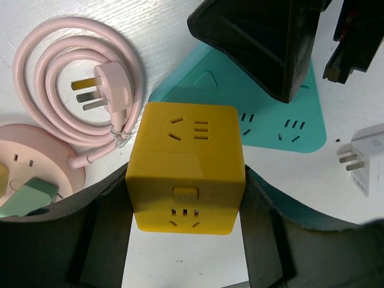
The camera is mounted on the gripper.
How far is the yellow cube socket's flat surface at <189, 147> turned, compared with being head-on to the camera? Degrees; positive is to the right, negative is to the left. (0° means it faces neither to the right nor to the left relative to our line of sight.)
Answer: 2
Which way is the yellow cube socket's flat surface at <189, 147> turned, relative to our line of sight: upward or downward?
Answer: Up
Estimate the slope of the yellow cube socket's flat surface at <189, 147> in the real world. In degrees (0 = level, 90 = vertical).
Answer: 74 deg
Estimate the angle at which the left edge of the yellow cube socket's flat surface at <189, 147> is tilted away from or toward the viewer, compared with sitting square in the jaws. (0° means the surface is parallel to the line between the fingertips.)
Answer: 3 deg toward
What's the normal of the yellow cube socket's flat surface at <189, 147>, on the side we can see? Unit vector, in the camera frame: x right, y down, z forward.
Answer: x=0.03, y=-0.68, z=-0.73
